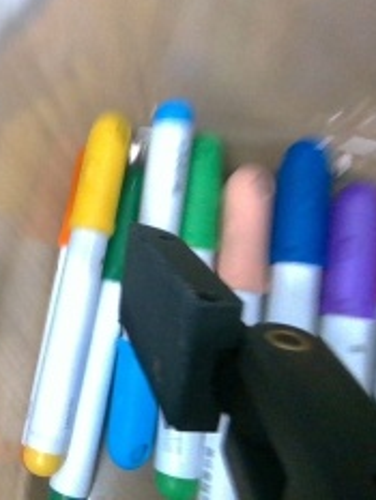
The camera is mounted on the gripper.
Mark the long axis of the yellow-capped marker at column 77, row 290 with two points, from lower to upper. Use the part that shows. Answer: column 38, row 475 and column 113, row 113
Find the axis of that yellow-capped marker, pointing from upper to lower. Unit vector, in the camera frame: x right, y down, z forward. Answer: (-0.20, 0.98, 0.00)
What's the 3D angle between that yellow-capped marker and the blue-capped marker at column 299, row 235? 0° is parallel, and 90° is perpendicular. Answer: 11°
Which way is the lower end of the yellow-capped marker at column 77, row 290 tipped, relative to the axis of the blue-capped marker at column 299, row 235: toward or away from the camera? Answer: Away from the camera
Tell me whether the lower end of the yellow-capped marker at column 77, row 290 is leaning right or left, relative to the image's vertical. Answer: Left
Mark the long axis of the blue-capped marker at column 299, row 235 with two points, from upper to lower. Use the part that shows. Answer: column 306, row 140 and column 291, row 329
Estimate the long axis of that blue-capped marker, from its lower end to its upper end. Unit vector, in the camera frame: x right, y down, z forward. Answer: (0.11, -0.98, 0.16)
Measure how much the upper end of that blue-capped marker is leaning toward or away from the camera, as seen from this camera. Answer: 12° away from the camera
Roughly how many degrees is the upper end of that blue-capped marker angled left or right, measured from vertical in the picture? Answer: 5° right
